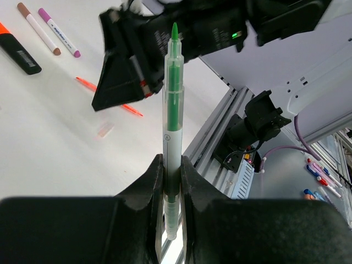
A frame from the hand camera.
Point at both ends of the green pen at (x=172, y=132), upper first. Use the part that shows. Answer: (x=174, y=23) and (x=170, y=240)
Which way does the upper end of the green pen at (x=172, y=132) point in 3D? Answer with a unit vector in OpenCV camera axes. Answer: (0.03, -0.91, -0.42)
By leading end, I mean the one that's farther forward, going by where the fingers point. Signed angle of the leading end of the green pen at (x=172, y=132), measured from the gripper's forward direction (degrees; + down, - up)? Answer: -66
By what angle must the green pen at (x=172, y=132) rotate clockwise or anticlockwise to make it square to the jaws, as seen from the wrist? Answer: turn it anticlockwise by 1°
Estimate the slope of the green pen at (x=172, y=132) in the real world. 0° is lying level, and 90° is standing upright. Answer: 50°
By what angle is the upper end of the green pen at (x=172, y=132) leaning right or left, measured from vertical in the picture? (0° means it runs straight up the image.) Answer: right by 1°
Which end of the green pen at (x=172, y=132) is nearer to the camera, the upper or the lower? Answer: upper
